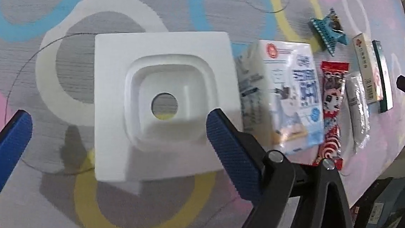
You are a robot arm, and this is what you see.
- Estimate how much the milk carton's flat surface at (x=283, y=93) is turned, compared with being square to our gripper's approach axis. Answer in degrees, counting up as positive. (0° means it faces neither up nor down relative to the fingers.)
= 37
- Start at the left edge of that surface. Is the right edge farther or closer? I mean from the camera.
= Farther.
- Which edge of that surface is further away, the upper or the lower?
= Upper.
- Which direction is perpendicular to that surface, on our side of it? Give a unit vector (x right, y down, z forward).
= [0.39, -0.08, -0.92]
